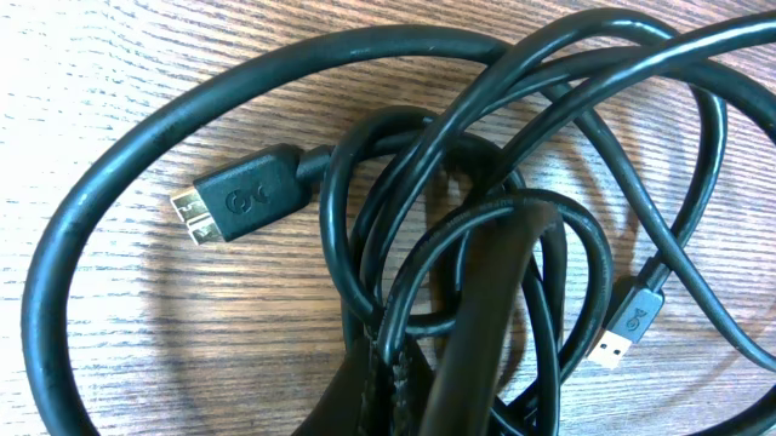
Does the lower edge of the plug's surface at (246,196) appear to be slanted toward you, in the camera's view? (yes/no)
no

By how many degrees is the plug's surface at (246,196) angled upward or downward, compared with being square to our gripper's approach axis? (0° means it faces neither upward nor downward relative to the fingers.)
11° upward

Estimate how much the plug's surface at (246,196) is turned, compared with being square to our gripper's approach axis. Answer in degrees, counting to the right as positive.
17

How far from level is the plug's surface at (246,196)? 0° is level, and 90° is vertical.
2°

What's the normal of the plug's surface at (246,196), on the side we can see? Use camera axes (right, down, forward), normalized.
x=0.29, y=0.25, z=-0.92

